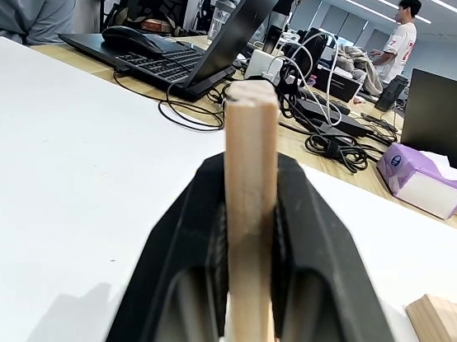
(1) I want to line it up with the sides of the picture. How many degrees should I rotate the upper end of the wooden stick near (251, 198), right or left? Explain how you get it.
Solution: Ends: upper (251, 81); lower (250, 341)
Result: 0°
